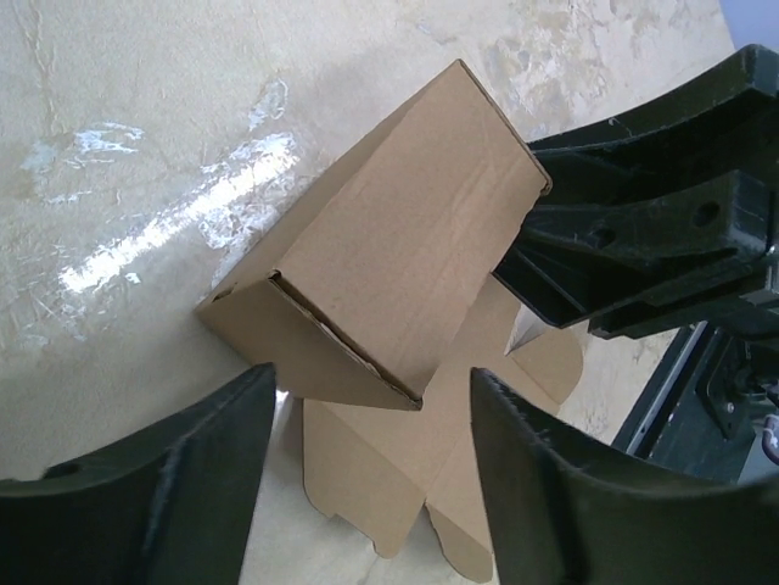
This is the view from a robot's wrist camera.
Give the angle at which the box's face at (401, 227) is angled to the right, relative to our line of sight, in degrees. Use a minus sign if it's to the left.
35
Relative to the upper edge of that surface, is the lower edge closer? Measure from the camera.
Yes
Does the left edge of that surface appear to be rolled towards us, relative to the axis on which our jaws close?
Yes
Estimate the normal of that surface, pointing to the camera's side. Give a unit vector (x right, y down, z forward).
(0.53, -0.10, -0.84)
